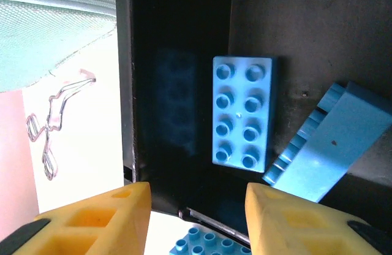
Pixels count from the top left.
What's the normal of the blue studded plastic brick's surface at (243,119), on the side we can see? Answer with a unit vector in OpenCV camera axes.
[-0.45, 0.29, -0.84]
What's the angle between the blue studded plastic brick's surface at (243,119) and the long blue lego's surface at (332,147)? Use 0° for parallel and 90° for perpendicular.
10°.
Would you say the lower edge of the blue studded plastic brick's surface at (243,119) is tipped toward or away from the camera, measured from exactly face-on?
Away.
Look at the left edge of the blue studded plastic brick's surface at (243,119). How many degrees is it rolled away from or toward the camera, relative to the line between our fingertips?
27° away.
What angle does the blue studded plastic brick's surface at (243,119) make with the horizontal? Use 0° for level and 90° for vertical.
9°.
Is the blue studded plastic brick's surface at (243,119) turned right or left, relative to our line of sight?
Left.
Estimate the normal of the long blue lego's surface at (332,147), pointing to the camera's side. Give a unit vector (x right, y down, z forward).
[-0.59, 0.22, -0.77]
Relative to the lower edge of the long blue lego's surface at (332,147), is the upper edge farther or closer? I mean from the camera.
Closer.
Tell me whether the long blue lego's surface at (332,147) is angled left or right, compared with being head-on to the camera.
Left.
